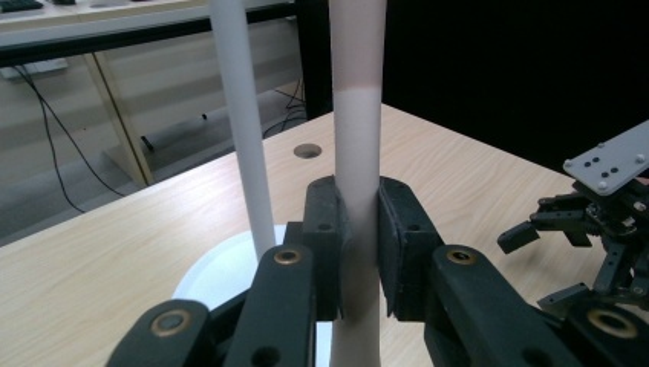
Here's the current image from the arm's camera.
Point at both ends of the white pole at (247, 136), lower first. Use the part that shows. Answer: (266, 257) and (225, 0)
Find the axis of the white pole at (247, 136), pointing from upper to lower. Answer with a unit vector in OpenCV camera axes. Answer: (0.01, 0.81, 0.59)
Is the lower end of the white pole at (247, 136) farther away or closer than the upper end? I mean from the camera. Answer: Farther away.
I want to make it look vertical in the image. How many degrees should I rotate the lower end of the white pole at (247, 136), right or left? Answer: Turn it 9° left.
